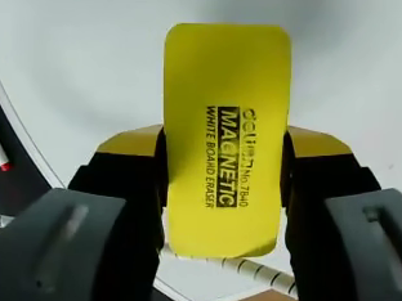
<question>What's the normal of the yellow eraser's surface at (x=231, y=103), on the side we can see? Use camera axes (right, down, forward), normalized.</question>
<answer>x=0.00, y=0.20, z=-0.98</answer>
